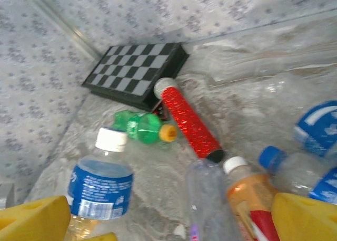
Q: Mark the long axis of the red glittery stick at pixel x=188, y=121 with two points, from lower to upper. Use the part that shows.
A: x=217, y=163 and x=159, y=79
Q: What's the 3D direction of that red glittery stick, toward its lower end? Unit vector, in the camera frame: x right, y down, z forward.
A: [0.36, 0.62, -0.70]
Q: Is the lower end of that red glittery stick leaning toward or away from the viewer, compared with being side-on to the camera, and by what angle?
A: Toward the viewer by 44 deg
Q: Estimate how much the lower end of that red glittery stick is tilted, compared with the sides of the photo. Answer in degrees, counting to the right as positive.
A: 35
